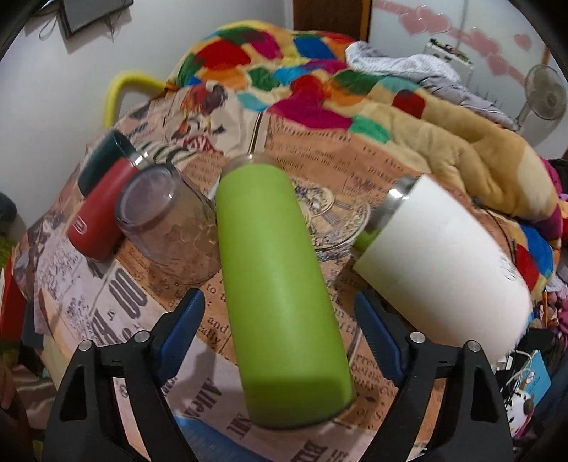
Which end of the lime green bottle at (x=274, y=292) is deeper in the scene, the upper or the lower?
The upper end
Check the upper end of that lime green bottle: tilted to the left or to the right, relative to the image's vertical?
To the left
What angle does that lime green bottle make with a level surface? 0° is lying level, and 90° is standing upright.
4°
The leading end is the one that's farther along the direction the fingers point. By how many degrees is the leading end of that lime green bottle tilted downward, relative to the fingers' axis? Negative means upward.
-44
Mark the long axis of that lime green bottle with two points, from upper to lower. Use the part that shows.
(x=247, y=154) and (x=304, y=426)
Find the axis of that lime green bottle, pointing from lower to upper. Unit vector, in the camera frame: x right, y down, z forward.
(-0.22, -0.83, 0.51)
